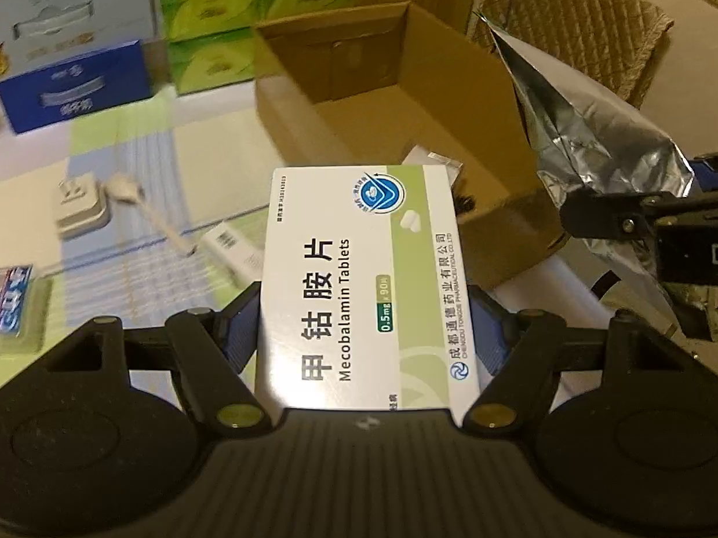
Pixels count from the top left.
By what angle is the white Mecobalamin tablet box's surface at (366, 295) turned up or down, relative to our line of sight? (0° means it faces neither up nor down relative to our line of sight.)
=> 21° up
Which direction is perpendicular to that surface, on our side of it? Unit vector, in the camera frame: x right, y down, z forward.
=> x=-0.01, y=-0.42, z=-0.91
